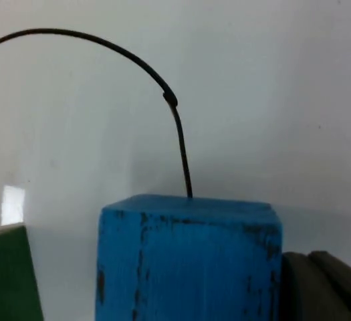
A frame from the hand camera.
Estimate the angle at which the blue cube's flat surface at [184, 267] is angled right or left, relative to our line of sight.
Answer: 12° left
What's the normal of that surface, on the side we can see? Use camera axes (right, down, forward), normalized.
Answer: (-0.22, -0.09, -0.97)
